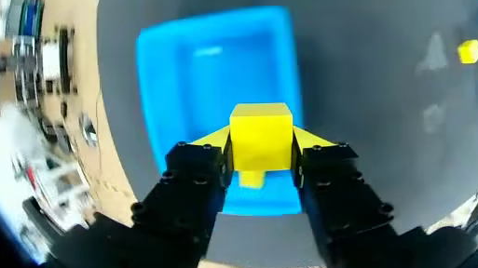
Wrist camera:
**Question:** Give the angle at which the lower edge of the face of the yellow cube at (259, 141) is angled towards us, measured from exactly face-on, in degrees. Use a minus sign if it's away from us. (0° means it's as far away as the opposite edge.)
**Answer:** -25

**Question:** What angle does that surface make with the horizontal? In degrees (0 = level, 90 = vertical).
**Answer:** 5°

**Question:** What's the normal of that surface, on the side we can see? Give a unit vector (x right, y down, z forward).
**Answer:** [-0.15, 0.38, -0.91]

